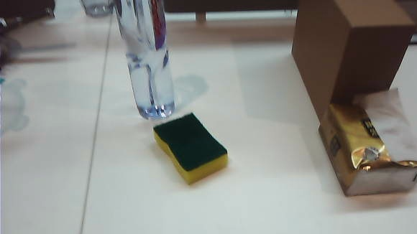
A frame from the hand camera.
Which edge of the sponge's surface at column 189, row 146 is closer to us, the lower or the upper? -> The lower edge
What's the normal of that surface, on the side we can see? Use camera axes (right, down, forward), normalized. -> [0.00, -0.75, -0.66]
